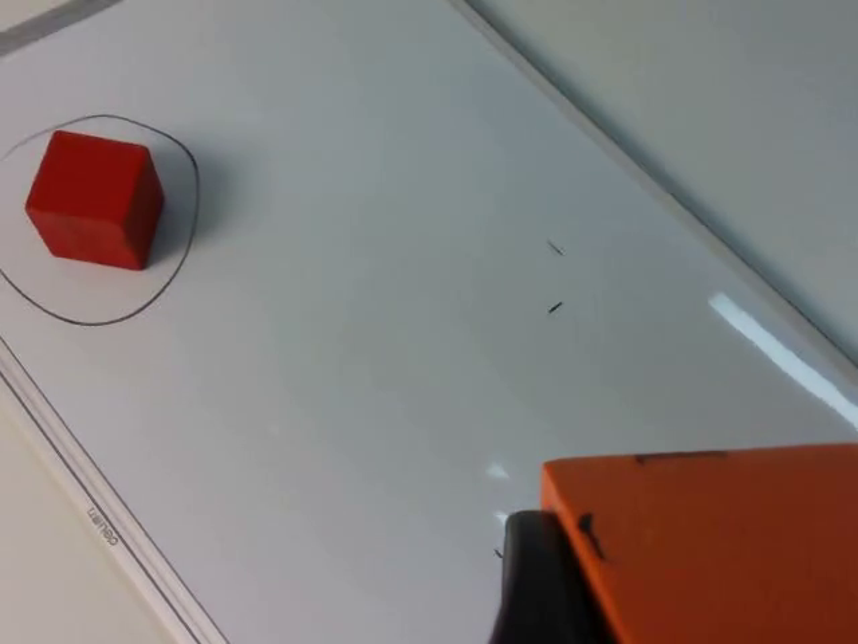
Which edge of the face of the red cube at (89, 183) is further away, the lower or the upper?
the upper edge
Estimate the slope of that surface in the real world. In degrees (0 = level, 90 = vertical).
6°
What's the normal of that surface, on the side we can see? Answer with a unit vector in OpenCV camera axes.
[0.15, -0.34, -0.93]
